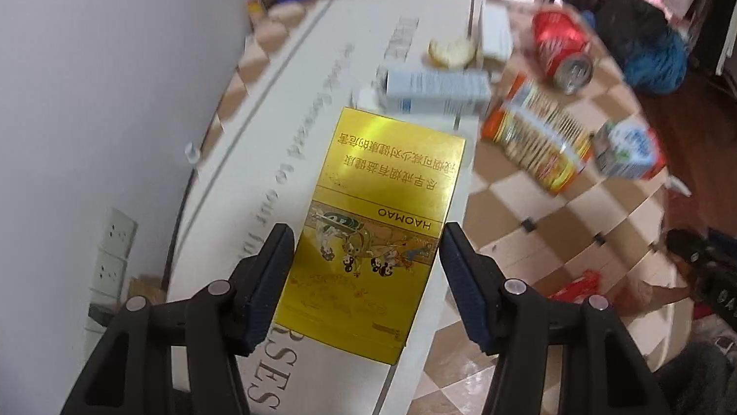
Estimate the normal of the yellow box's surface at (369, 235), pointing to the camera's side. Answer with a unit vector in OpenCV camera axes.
x=-0.12, y=-0.10, z=-0.99

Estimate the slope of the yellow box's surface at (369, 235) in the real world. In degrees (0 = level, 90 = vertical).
15 degrees

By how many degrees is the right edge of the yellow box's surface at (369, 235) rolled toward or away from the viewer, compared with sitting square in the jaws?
toward by 9 degrees

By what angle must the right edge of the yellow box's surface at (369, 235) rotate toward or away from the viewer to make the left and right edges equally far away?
turn it away from the viewer by 7 degrees

